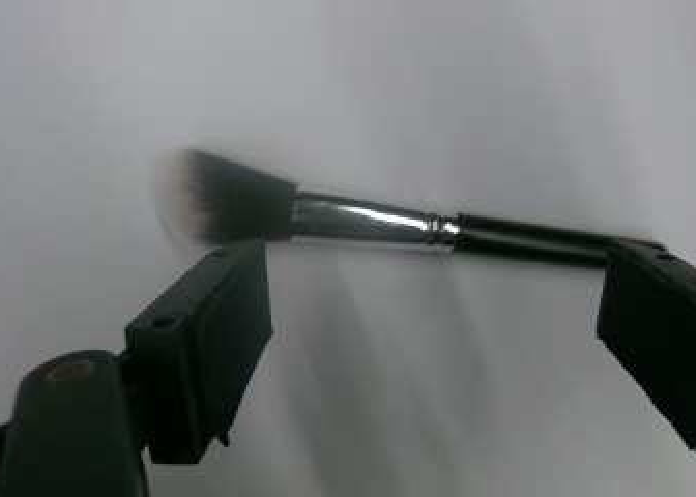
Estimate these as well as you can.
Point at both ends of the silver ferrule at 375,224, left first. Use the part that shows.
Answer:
292,213 and 458,236
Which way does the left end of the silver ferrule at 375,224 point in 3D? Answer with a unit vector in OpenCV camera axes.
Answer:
(-0.99, -0.12, -0.12)
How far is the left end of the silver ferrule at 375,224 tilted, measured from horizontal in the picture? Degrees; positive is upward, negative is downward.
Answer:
8
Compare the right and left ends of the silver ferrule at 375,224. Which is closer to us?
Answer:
left
